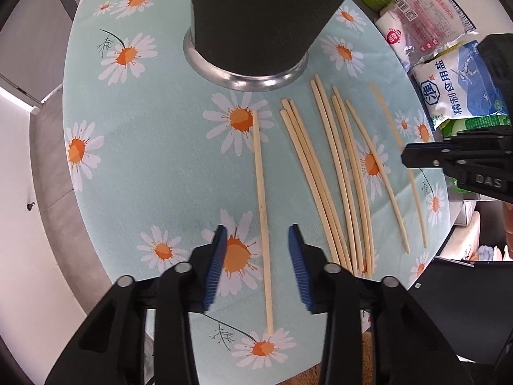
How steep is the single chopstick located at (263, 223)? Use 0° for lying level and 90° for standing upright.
0 degrees

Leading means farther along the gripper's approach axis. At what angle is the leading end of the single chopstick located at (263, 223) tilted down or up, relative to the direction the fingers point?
up by 72 degrees

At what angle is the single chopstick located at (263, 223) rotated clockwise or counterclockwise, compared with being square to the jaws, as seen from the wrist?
counterclockwise by 5 degrees

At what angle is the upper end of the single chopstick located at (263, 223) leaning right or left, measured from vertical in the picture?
left by 4 degrees

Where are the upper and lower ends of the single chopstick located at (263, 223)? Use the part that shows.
(254, 110) and (272, 334)

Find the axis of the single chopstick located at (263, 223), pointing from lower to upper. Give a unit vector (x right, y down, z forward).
x=-0.08, y=-1.00, z=-0.01

